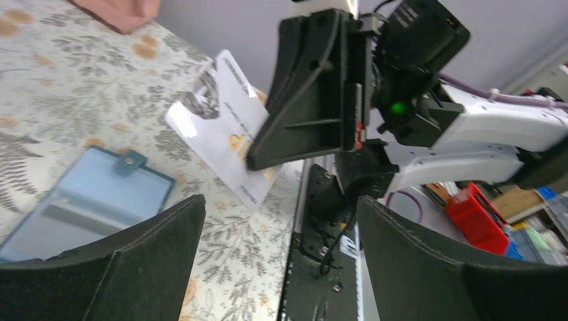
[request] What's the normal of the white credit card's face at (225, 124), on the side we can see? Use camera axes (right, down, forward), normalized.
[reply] (0.79, 0.10, -0.61)
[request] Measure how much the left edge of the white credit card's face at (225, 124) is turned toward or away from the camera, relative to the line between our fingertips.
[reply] 52° toward
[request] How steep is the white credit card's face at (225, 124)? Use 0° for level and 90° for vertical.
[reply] 44°
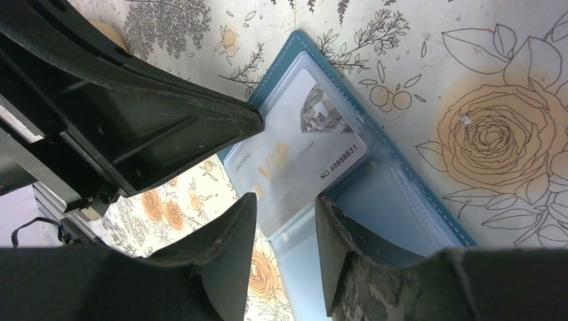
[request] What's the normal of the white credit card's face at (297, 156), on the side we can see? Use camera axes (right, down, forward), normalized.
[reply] (-0.65, 0.09, -0.76)
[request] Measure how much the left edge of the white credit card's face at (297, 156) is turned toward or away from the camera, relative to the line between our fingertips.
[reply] 39° away
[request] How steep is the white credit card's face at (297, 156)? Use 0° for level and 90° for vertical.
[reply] 6°
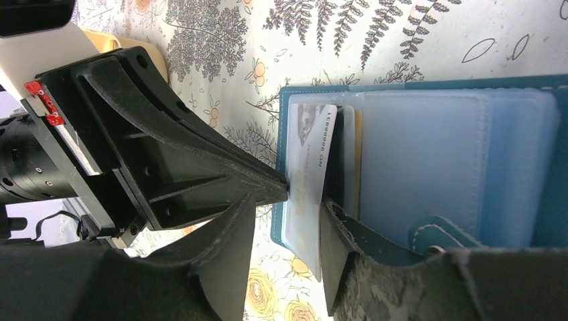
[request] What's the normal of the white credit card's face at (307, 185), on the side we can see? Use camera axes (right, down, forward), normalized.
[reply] (-0.80, 0.14, -0.58)
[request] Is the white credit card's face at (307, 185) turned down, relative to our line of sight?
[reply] yes
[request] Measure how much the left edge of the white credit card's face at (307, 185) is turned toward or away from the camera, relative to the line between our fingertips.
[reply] 52° away
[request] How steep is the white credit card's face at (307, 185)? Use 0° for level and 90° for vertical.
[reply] 12°
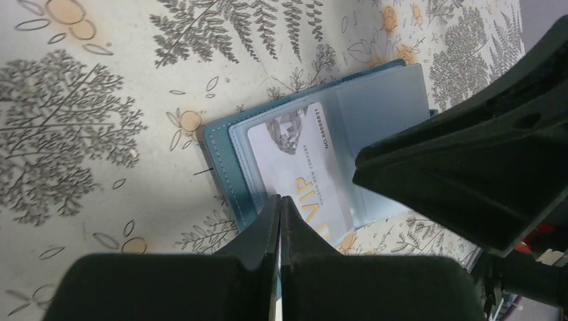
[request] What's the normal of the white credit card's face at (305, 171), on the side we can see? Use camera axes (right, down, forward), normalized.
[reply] (0.58, 0.03, -0.82)
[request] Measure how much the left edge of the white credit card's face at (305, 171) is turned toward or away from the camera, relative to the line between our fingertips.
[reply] 35° toward
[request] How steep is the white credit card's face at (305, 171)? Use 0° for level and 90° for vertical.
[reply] 2°
